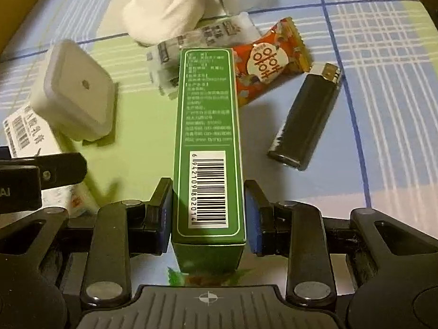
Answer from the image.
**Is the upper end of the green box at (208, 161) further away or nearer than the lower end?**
Further away

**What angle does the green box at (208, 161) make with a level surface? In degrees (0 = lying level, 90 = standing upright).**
1°

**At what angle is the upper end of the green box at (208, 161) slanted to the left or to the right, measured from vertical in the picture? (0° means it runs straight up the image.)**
0°

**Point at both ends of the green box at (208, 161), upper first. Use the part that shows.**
(208, 48) and (208, 274)

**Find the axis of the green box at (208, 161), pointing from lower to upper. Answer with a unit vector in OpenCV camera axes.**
x=-0.02, y=-0.89, z=0.45

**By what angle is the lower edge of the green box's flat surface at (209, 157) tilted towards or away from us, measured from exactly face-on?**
Towards us by 28°

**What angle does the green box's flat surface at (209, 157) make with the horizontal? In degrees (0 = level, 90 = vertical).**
11°

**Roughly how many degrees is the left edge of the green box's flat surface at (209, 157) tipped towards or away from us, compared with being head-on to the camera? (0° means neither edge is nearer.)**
Away from us by 2°

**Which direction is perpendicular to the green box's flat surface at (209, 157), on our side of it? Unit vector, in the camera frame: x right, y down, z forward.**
x=-0.01, y=-0.45, z=-0.89

